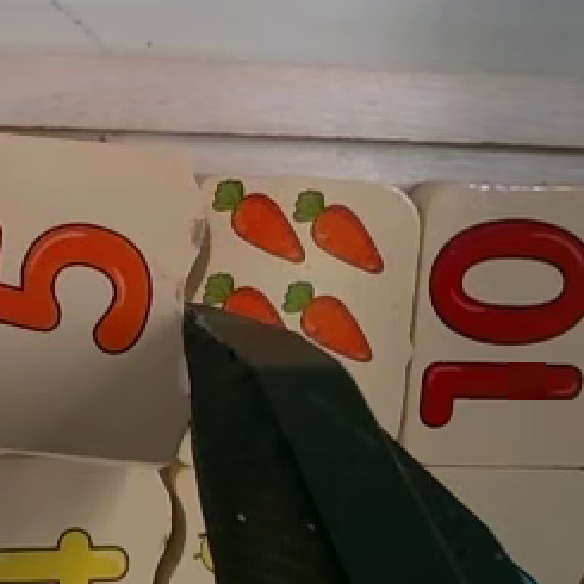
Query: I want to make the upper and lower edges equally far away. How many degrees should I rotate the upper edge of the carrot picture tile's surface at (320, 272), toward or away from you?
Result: Turn it 9° away from me
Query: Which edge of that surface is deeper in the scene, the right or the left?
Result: Right
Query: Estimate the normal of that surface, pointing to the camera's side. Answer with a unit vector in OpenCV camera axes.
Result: (0.36, 0.16, -0.92)
